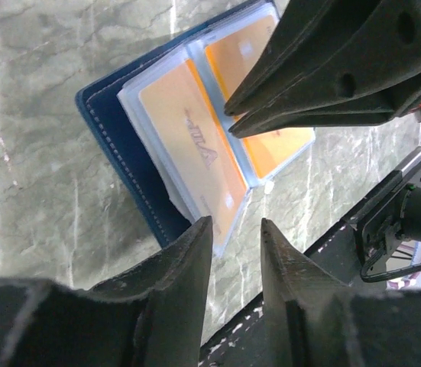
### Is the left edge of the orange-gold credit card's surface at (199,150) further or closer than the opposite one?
closer

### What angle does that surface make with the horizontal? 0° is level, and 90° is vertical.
17 deg

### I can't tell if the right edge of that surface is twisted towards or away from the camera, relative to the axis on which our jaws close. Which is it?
away

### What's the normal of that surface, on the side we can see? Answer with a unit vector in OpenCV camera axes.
x=0.75, y=-0.08, z=-0.65

